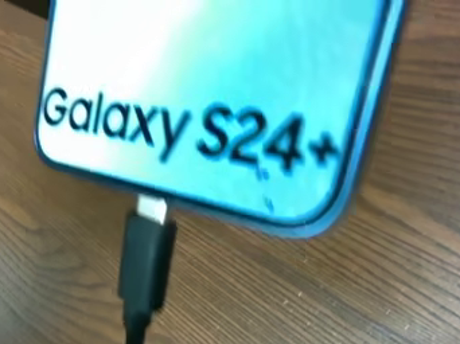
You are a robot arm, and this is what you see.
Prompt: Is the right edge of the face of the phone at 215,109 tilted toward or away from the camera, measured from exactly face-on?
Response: toward the camera

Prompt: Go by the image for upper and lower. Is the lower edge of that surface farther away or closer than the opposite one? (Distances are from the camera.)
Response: closer

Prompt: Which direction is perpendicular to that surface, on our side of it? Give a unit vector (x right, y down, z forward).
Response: x=-0.44, y=-0.11, z=-0.89

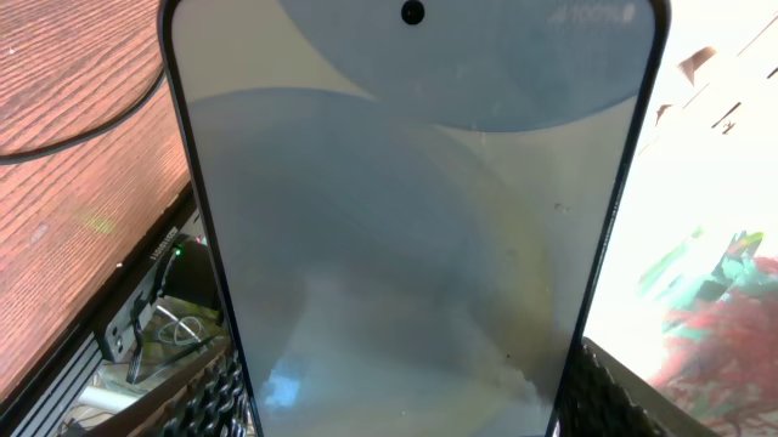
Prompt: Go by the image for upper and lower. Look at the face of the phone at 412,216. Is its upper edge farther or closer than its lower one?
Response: closer

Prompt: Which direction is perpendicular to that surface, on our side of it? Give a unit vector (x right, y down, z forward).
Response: x=-0.04, y=0.42, z=-0.90

